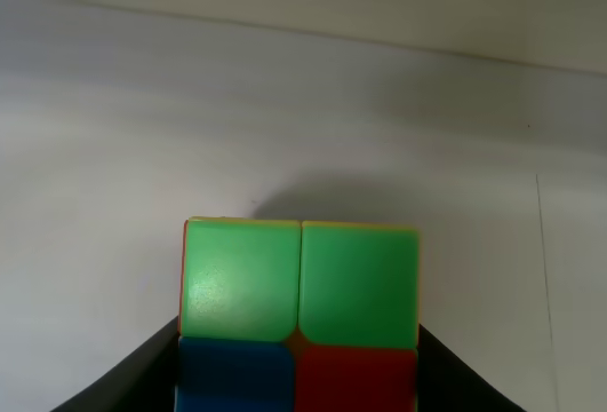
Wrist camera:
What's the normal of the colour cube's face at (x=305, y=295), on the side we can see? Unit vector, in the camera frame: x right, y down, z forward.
x=-0.02, y=-0.13, z=-0.99
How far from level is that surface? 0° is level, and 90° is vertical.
14 deg
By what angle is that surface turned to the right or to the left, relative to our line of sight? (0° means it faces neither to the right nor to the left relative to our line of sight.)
1 deg left
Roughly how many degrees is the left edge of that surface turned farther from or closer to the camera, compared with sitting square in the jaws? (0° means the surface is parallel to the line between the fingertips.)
2 deg farther
